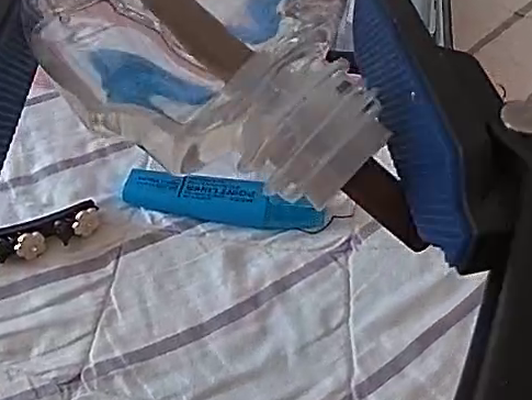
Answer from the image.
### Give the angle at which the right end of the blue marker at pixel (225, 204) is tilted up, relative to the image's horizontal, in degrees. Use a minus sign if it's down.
-10

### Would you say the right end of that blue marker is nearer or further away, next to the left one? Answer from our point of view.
nearer

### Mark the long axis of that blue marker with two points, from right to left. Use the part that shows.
(329, 220) and (122, 182)

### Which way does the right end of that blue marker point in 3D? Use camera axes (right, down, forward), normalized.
x=0.98, y=0.18, z=-0.12

